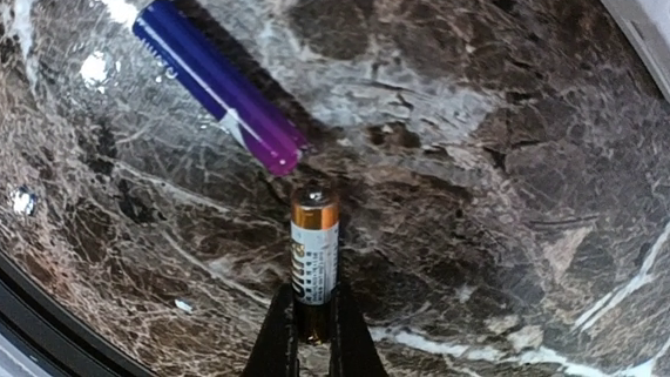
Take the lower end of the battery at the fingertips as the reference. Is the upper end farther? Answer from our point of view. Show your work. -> Ends: upper column 314, row 186; lower column 312, row 343
Axis, lower to upper (right, down, forward): x=0.03, y=-0.90, z=-0.43
Result: nope
